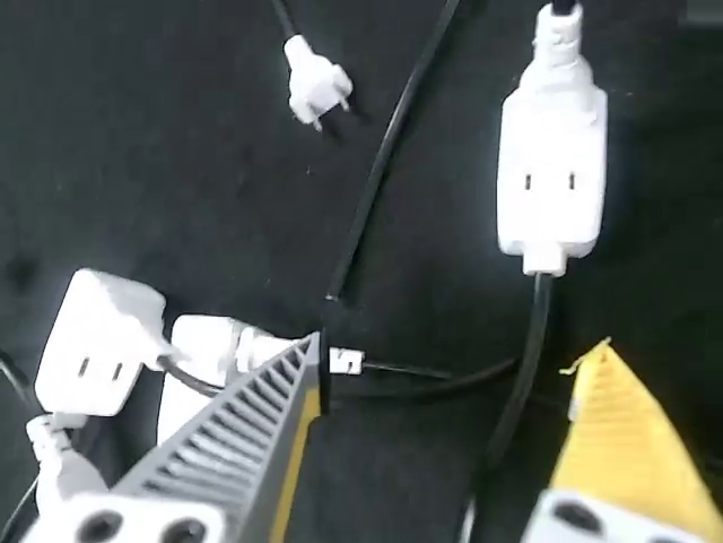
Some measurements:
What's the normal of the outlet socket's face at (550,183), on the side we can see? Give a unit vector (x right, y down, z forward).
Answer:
(-0.30, -0.05, -0.95)
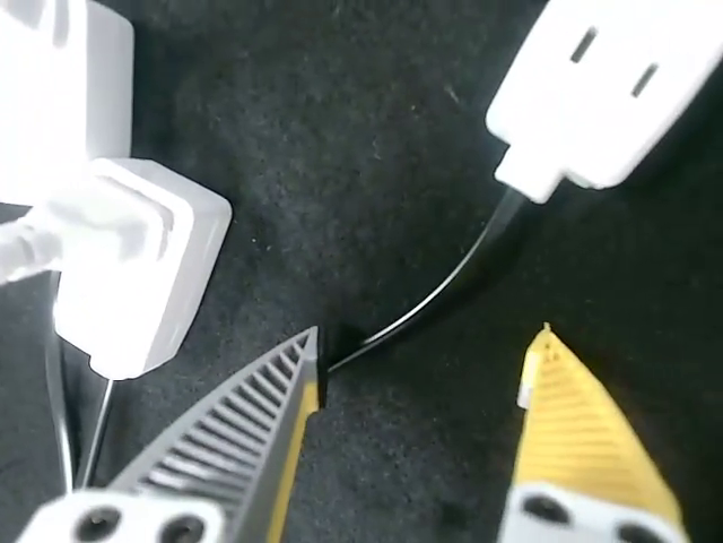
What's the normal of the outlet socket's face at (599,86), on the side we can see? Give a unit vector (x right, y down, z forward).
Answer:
(-0.33, 0.19, -0.93)
